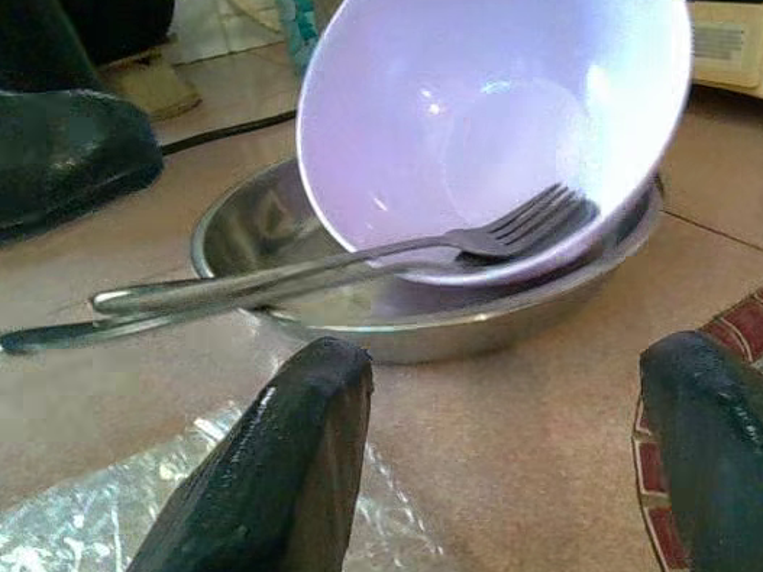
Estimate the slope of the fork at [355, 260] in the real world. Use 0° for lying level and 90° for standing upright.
13°
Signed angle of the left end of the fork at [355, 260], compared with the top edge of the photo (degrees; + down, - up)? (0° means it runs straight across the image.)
11
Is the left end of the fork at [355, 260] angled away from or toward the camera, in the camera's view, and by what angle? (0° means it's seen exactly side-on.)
26° toward the camera
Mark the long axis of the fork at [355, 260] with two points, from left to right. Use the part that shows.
[93, 309] and [587, 217]
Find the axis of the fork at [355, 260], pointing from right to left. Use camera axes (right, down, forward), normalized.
(-0.89, 0.20, -0.41)
